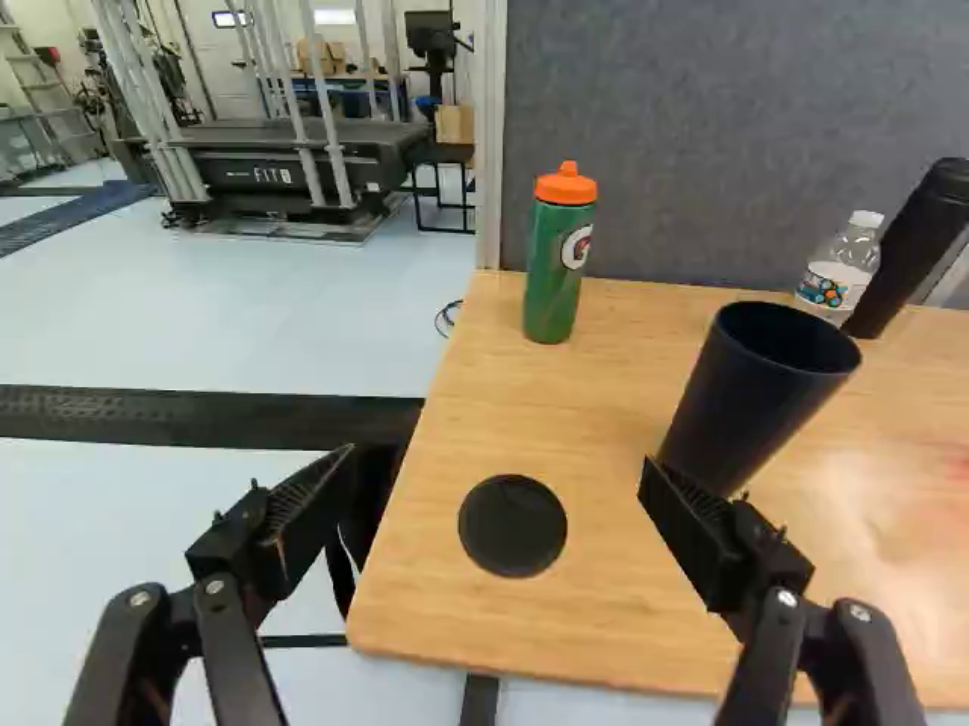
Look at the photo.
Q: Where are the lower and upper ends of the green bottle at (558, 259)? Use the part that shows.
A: (546, 343) and (571, 160)
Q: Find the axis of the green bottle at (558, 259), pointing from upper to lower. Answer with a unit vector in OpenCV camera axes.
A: (0.00, 0.78, 0.62)
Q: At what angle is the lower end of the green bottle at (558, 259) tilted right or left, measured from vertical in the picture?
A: 8° left
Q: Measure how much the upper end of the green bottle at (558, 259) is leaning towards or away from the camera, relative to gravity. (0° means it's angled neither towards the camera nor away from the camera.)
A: 2° away
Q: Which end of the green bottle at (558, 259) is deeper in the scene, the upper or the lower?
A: lower
